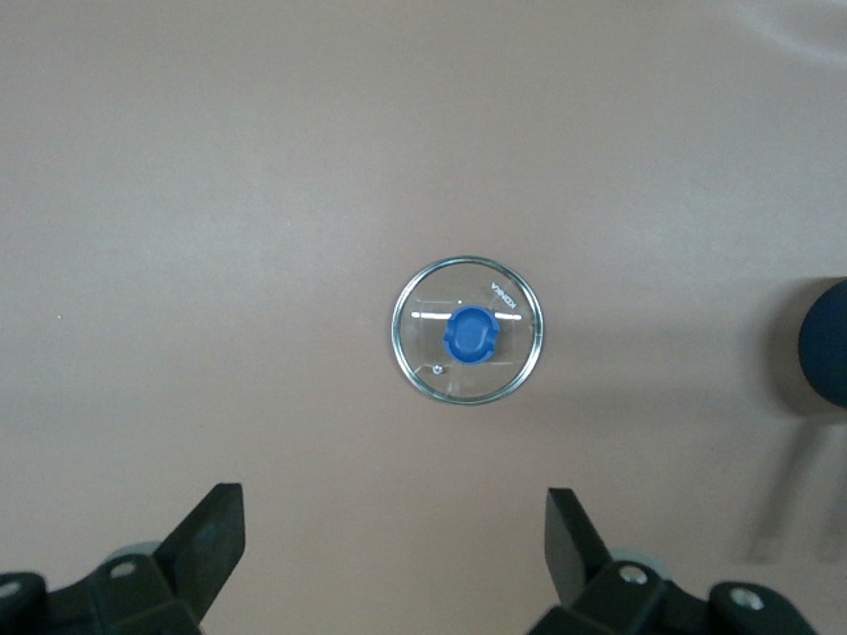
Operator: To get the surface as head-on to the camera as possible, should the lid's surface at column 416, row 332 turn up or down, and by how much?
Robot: Turn it up by 5 degrees.
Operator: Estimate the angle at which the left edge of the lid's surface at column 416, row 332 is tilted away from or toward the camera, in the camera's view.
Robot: Away by 1 degree.
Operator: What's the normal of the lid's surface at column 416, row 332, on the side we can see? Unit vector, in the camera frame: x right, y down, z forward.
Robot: x=0.00, y=0.06, z=-1.00
